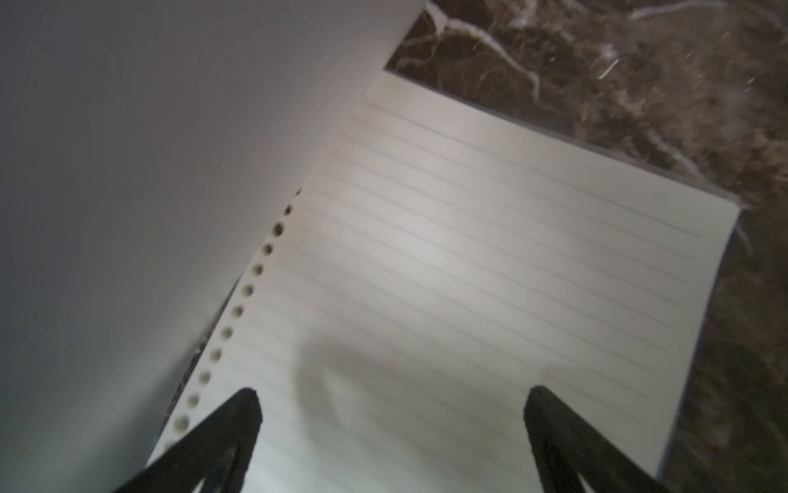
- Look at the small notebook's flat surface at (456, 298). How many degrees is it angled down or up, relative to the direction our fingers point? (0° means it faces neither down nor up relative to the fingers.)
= 35° up.
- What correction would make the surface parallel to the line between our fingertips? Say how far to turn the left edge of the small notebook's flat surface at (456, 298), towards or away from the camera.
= Turn it 6° towards the camera.
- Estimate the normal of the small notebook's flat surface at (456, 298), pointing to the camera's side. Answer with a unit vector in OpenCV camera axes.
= x=-0.10, y=-0.14, z=-0.99
